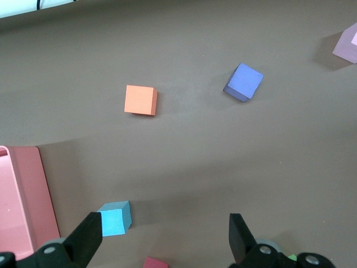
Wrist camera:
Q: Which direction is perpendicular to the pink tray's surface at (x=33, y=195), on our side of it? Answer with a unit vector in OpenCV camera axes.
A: x=0.97, y=-0.22, z=0.04
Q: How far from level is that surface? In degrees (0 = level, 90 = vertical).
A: 85 degrees.
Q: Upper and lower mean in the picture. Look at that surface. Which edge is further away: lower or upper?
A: The upper edge.
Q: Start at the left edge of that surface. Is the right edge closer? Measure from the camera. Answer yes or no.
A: No.
